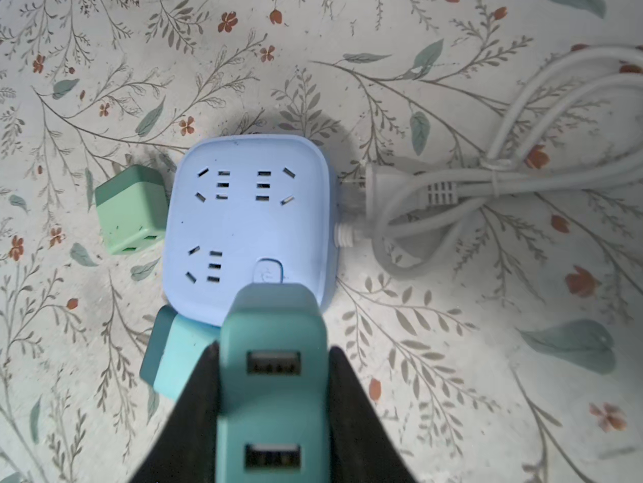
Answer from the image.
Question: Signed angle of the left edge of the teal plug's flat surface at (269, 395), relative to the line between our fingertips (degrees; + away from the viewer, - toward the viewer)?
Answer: 1

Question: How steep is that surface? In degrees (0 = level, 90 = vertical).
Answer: 21°

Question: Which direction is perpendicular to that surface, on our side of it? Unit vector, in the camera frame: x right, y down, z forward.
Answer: x=0.12, y=0.03, z=-0.99

